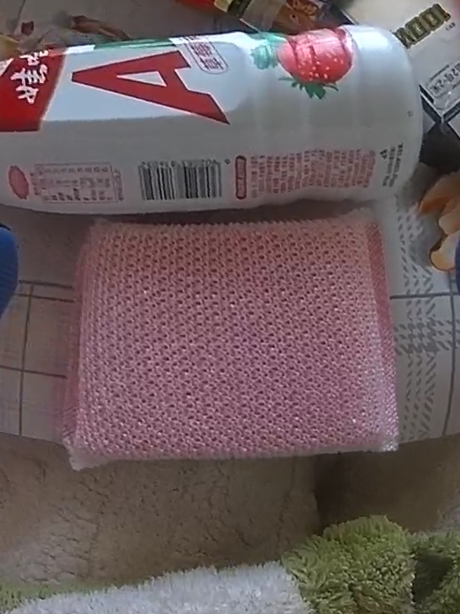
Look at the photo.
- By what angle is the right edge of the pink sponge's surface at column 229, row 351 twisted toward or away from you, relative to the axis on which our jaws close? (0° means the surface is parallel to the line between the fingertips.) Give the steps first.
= Normal (right, down, forward): (0.07, -0.17, -0.98)
Line between the fingertips: (1.00, 0.00, 0.02)
Result: Away from me by 3 degrees
